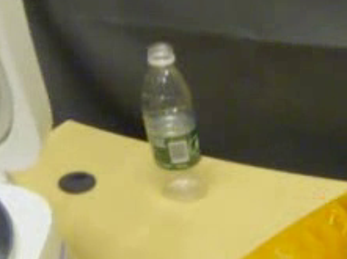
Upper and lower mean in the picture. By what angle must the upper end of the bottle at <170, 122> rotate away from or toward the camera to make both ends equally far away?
Turn it 22 degrees away from the camera.
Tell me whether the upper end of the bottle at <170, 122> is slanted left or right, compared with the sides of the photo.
Left.
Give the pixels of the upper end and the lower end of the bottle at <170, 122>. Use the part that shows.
<158, 43> and <188, 199>
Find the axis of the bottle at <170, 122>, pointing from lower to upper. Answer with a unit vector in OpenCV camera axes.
(-0.14, -0.91, -0.38)
